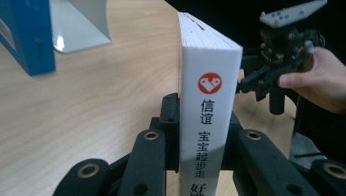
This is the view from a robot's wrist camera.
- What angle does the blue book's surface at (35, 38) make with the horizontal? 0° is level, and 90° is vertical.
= 90 degrees
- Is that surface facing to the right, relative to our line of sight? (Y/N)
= Y
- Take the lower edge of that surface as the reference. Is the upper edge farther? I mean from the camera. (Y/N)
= N
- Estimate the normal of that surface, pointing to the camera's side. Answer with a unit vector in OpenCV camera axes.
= (0.66, 0.71, -0.25)
